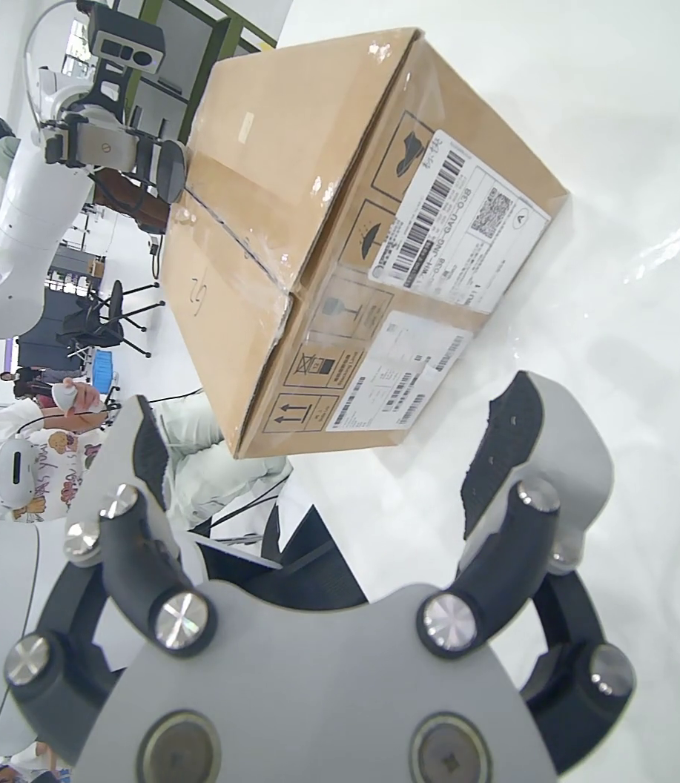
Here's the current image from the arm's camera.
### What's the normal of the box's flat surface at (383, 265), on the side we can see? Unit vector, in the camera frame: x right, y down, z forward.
[0.44, 0.63, -0.63]

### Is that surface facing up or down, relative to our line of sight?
Down.

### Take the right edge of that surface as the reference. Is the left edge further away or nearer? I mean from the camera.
Nearer.

